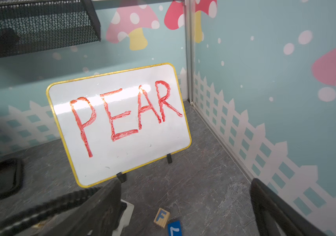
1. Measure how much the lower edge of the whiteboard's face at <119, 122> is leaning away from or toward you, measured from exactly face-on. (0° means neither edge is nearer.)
away from me by 5 deg
